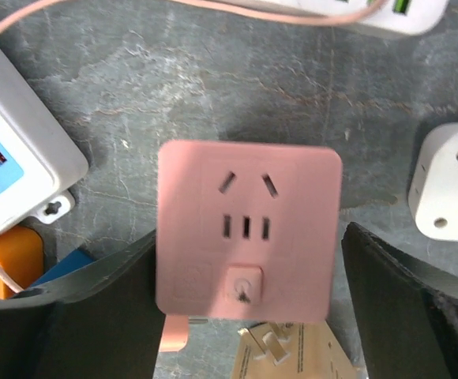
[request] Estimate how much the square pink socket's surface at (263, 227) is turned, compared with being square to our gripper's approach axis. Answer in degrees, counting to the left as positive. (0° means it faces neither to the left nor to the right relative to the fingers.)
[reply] 3
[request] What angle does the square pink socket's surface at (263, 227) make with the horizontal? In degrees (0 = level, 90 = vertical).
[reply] 14 degrees.
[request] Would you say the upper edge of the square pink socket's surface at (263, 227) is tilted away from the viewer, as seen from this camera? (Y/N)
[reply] N
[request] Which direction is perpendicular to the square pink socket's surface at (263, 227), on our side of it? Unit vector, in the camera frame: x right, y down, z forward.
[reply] x=-0.14, y=0.13, z=-0.98
